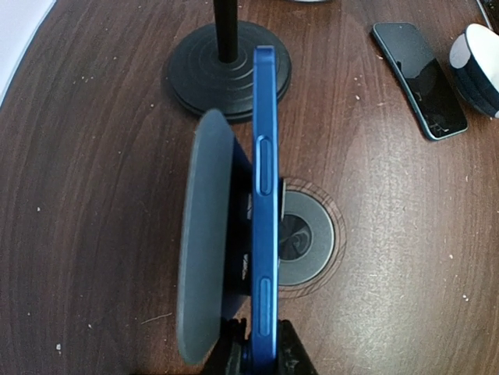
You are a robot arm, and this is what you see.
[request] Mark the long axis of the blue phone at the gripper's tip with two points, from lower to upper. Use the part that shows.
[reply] (262, 374) and (266, 46)
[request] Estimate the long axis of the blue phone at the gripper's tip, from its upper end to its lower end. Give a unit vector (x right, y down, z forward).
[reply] x=-0.02, y=0.98, z=-0.20
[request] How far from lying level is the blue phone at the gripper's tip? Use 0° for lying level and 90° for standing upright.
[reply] 1 deg.
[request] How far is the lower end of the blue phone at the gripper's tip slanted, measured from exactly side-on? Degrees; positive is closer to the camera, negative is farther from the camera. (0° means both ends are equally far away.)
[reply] 10
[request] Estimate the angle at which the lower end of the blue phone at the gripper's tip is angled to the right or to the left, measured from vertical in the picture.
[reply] Left by 1 deg.
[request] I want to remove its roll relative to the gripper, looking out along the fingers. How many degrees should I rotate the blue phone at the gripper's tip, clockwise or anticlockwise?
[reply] Turn it anticlockwise by 1 deg.
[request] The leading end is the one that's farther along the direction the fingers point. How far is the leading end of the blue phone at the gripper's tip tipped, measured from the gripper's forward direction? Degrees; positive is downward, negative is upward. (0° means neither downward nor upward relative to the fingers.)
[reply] -56
